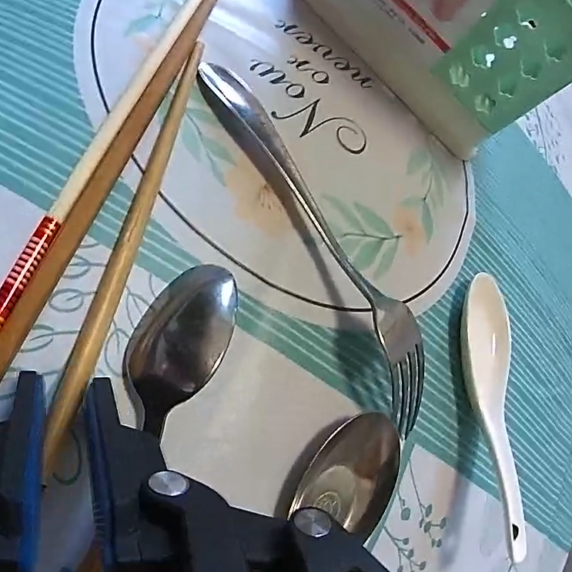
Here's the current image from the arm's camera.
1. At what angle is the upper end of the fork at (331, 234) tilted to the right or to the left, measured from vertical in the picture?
Left by 34 deg.
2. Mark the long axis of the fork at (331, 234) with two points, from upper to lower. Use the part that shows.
(196, 67) and (436, 418)
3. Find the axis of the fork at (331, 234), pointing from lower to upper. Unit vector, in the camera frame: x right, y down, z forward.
(-0.57, -0.82, -0.02)
